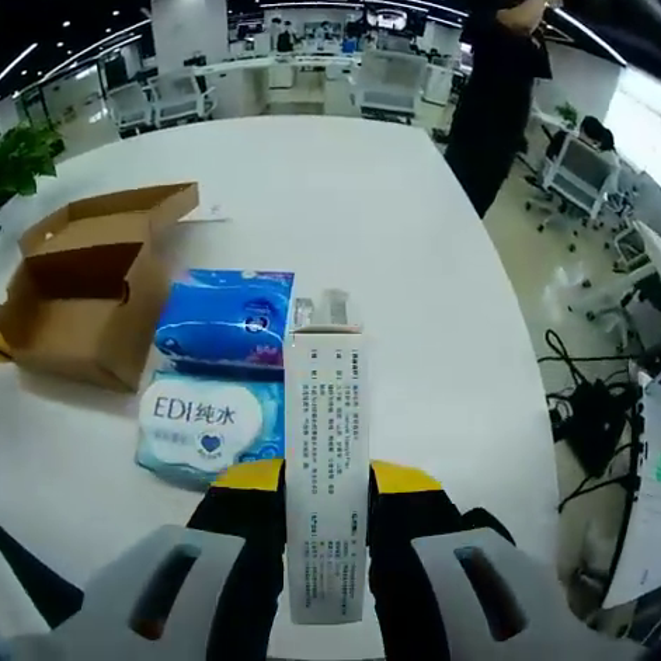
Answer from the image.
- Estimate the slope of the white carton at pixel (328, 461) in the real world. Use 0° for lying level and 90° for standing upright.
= 27 degrees
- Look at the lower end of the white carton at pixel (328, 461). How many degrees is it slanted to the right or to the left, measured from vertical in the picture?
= 0 degrees
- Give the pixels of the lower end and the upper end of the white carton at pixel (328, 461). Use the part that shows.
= (327, 625) and (326, 291)
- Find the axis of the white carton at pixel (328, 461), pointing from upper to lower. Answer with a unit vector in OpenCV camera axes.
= (0.02, 1.00, -0.10)
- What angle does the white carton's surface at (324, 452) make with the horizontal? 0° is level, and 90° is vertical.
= 27 degrees
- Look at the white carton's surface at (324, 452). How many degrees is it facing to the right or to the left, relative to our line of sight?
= 2 degrees to the right
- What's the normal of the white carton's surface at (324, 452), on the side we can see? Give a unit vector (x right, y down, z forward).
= (0.05, -0.09, -0.99)
